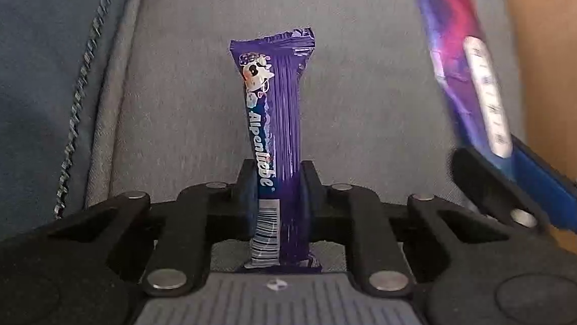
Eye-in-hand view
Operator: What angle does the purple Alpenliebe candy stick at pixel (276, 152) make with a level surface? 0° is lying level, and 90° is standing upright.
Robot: 4°
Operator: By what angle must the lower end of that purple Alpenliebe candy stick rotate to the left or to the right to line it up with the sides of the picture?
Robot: turn it 3° left
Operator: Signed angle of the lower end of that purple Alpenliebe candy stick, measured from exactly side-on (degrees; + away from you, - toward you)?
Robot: -4
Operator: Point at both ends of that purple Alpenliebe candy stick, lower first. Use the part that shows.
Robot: (283, 275) and (269, 29)
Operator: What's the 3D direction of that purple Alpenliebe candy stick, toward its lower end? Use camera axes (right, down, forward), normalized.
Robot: [0.06, 1.00, -0.04]
